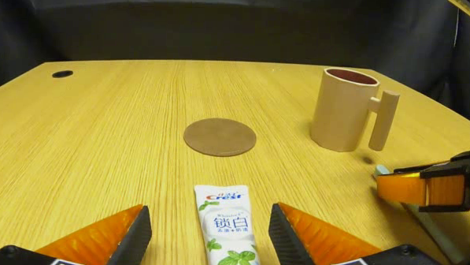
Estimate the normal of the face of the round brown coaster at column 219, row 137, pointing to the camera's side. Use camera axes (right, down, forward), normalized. x=0.09, y=-0.84, z=-0.53
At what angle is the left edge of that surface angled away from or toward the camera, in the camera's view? toward the camera by 6 deg
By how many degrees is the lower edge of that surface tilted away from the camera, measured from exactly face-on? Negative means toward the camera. -56
